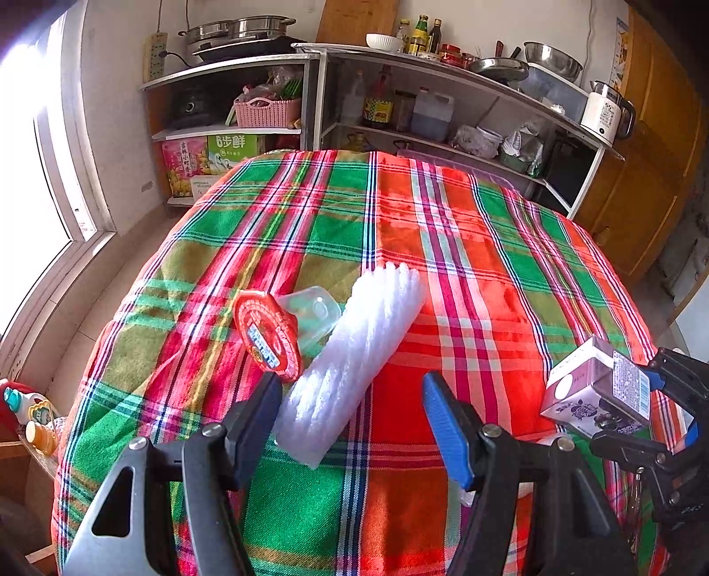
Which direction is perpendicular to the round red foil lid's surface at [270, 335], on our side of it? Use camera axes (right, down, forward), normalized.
x=-0.34, y=0.27, z=-0.90
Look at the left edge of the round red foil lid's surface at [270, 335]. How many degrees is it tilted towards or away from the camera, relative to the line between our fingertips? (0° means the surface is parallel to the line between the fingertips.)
away by 21°
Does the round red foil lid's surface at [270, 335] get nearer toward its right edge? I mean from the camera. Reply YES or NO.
YES
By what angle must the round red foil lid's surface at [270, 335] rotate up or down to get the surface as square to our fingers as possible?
turn it up by 5°
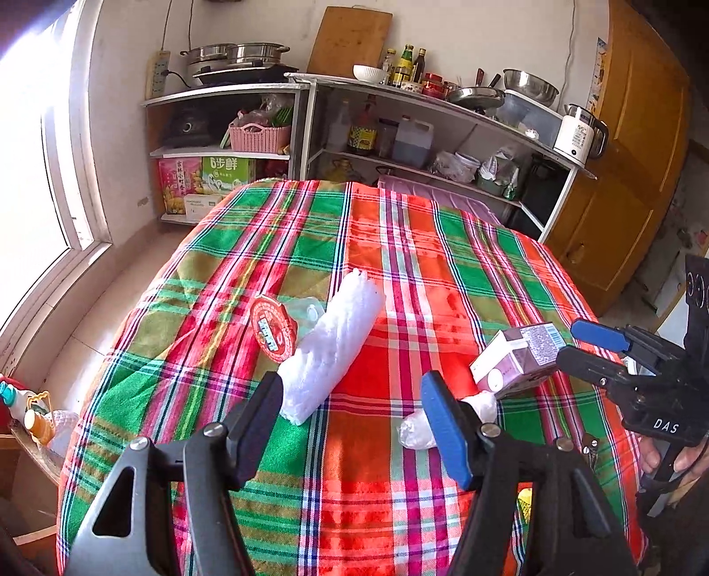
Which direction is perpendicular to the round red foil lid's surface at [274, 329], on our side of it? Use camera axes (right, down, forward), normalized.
x=-0.62, y=0.20, z=-0.76
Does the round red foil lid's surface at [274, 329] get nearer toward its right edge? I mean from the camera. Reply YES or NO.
YES
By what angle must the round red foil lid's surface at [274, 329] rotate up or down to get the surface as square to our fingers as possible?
turn it up by 4°
